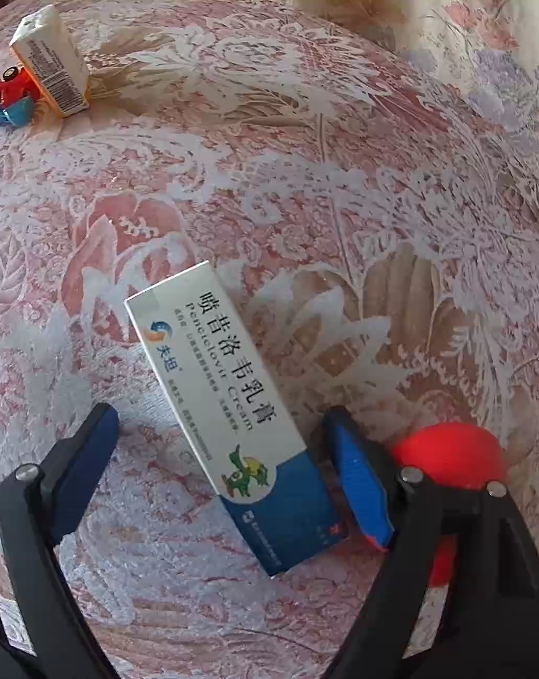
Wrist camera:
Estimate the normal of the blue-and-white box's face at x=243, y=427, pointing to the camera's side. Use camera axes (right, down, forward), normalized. [0.15, -0.20, -0.97]
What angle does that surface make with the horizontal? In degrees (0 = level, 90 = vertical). 2°
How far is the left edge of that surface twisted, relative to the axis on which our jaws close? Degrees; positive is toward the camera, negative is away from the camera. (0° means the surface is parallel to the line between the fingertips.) 0
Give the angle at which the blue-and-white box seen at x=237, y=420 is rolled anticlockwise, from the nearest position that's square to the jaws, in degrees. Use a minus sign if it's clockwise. 29
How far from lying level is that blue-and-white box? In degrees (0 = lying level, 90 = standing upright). 1°
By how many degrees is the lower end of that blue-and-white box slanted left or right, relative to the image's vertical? 26° right
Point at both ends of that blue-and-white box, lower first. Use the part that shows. x=309, y=558 and x=169, y=277
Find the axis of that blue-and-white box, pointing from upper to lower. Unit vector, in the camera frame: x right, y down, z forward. [0.46, 0.88, -0.12]
